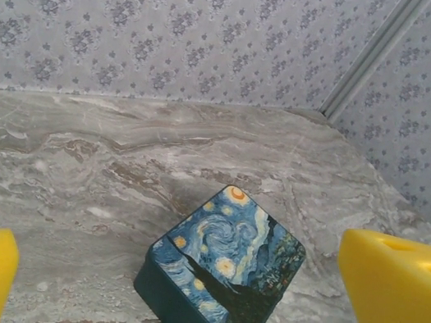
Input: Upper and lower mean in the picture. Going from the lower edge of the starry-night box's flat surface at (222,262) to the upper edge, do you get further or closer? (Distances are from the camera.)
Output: further
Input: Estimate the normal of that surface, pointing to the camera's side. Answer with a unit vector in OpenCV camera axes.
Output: [0.42, -0.68, -0.60]
